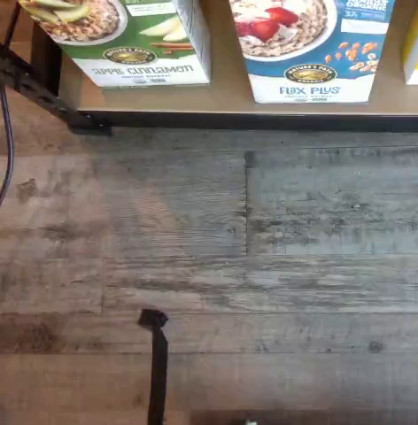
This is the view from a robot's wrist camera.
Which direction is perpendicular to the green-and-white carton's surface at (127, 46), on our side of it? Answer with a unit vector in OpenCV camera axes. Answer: (0.01, 0.99, -0.17)
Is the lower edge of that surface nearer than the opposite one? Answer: no
